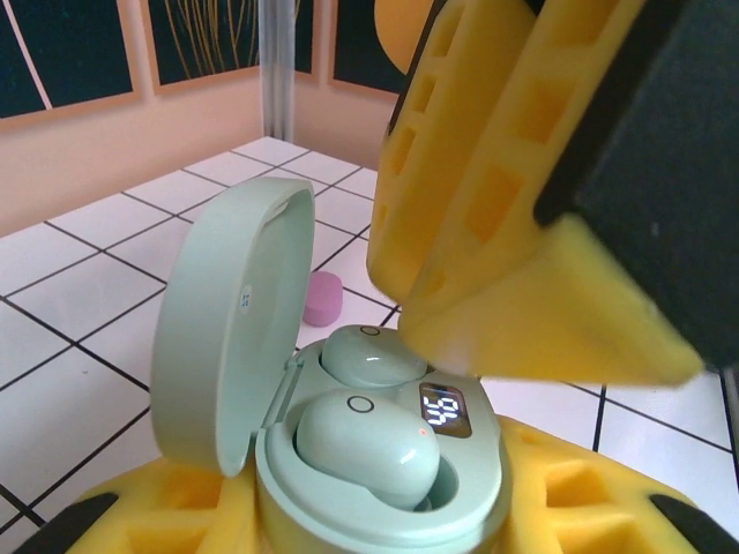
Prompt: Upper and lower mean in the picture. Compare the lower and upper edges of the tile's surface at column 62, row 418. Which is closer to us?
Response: The lower edge.

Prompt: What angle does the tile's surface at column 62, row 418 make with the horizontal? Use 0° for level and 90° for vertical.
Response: 0°.

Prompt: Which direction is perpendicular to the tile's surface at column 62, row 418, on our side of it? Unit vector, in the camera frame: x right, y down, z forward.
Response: x=0.11, y=-0.81, z=-0.58

